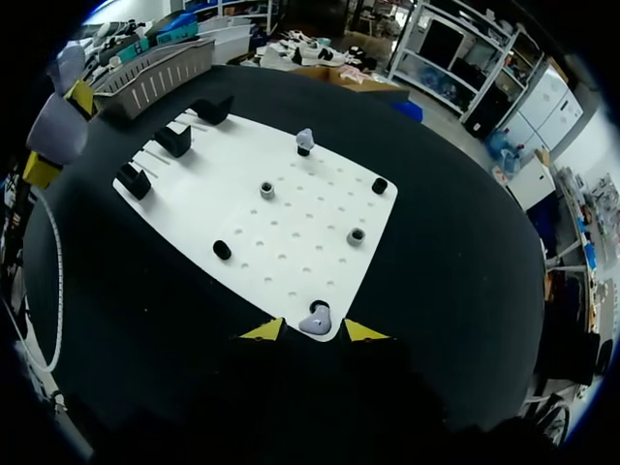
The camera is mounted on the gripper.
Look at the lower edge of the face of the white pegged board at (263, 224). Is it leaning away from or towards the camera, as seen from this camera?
Towards
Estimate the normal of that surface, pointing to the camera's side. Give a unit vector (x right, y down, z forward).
[0.10, -0.41, -0.91]
